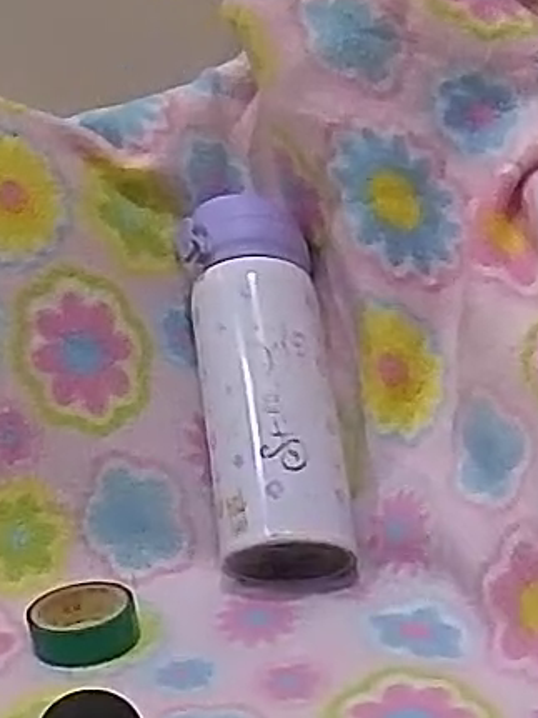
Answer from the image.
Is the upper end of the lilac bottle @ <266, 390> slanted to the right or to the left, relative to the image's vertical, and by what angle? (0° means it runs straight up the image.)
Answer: left by 9 deg
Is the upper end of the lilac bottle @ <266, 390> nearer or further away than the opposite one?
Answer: further away
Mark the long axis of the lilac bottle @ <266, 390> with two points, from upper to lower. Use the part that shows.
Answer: <231, 194> and <291, 588>
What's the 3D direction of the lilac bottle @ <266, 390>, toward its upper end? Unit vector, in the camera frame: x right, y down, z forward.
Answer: (-0.11, -0.87, 0.49)
